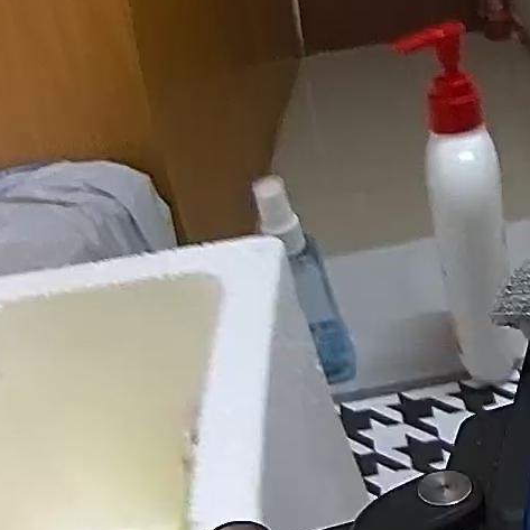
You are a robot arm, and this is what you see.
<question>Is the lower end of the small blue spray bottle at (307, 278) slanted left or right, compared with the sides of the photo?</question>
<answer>Right</answer>
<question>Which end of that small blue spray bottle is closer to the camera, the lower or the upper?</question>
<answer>Upper</answer>
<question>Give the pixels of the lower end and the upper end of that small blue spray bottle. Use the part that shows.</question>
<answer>(351, 381) and (268, 174)</answer>
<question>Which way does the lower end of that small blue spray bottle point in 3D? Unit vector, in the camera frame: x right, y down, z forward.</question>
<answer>[0.35, 0.81, 0.47]</answer>
